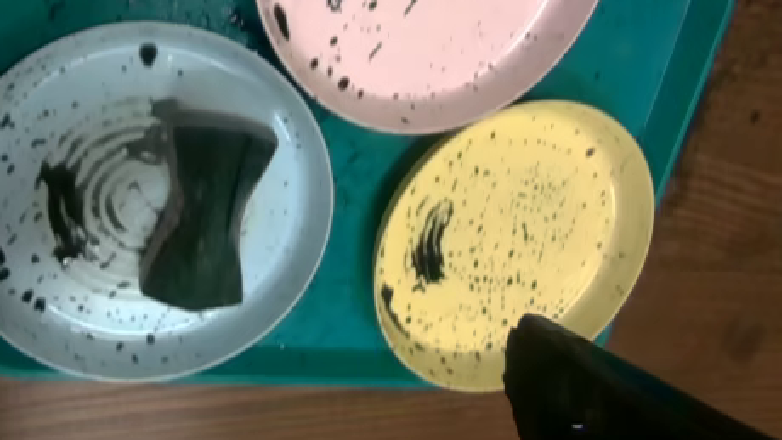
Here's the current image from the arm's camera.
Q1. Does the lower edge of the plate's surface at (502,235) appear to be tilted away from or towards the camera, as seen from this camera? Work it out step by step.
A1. Normal (right, down, forward): x=0.44, y=0.39, z=-0.81
Result: away

